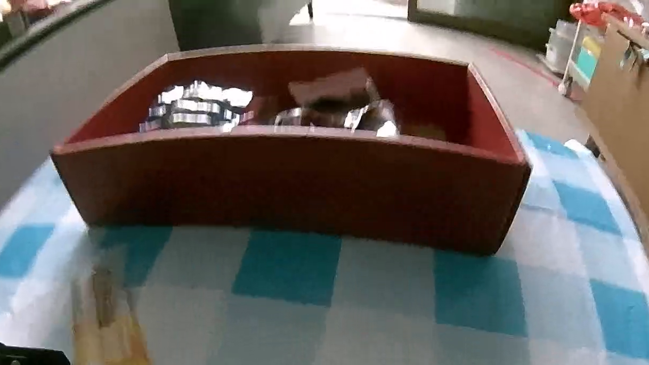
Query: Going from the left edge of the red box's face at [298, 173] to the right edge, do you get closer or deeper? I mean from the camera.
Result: Closer.
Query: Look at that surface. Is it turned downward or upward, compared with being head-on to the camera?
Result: Down.
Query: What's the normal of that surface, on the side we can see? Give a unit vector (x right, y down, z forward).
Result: [-0.13, 0.56, -0.82]
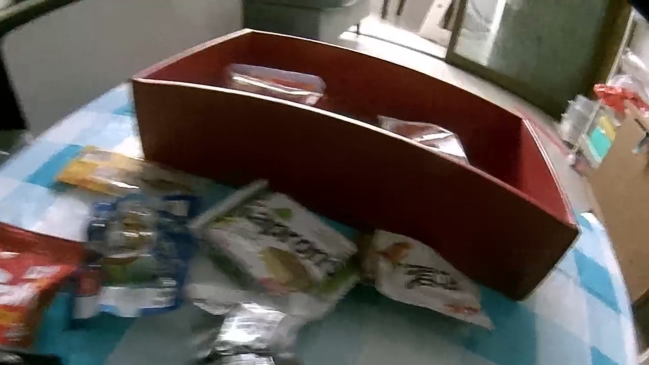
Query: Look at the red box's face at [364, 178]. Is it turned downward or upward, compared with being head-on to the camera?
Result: Down.
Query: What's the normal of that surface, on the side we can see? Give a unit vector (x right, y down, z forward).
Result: [-0.26, 0.49, -0.83]
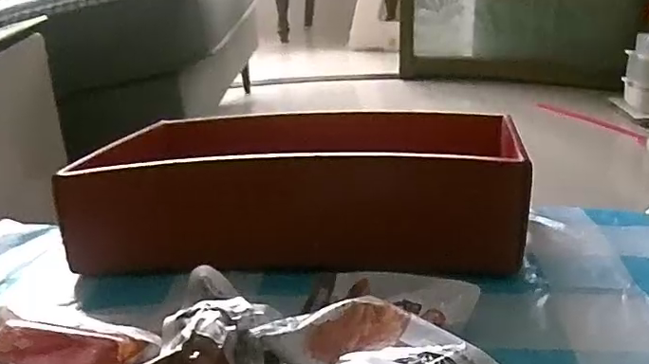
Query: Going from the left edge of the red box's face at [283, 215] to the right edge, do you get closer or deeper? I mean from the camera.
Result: Closer.
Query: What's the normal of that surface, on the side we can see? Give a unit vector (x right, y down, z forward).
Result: [-0.18, 0.29, -0.94]
